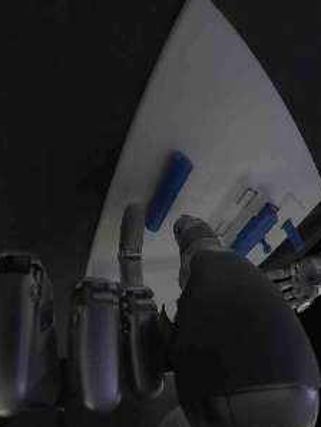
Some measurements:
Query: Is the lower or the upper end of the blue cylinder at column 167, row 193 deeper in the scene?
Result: The lower end
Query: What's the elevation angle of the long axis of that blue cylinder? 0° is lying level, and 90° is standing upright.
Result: 1 degree
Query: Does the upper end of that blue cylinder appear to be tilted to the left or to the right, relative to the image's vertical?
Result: To the right
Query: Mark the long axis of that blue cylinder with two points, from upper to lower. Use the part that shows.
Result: column 185, row 157 and column 148, row 228
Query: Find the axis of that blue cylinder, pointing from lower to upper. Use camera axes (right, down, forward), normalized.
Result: [0.46, -0.70, -0.54]
